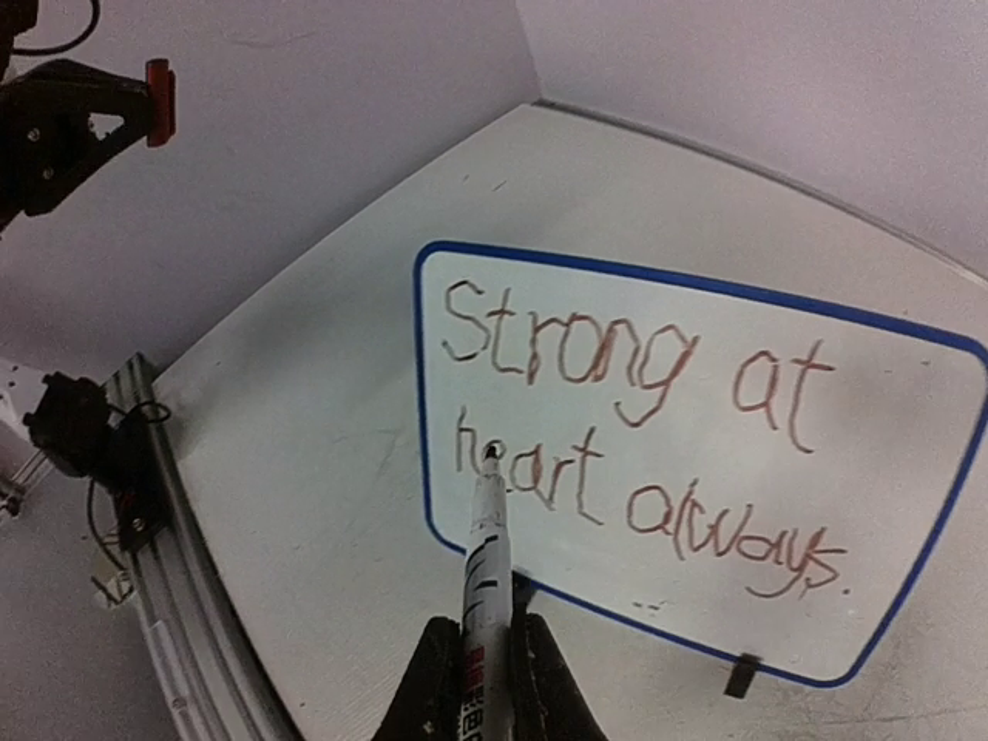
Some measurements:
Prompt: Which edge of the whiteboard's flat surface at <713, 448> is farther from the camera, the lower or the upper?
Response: Lower

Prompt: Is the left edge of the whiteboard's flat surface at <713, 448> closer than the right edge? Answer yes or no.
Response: No

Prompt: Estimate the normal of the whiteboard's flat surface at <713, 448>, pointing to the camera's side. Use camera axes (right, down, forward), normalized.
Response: [-0.52, 0.36, -0.77]

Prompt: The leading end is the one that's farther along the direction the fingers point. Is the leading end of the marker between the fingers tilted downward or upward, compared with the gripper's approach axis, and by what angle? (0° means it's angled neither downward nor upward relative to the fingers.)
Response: 5 degrees down

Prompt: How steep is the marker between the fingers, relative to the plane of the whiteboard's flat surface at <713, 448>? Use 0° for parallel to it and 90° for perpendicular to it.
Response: 59 degrees

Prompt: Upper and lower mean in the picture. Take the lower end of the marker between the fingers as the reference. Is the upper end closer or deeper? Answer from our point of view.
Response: Deeper

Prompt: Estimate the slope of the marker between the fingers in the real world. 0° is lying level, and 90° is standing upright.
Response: 30 degrees

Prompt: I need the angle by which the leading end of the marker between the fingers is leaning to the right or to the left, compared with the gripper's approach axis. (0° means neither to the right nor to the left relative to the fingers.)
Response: 2 degrees right

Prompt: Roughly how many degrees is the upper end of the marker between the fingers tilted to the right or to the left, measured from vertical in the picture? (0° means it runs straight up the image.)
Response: 2 degrees right

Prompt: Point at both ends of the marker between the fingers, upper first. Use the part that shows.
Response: <491, 445> and <483, 740>

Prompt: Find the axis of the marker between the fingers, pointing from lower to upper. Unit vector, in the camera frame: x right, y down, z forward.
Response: [0.01, -0.36, 0.93]

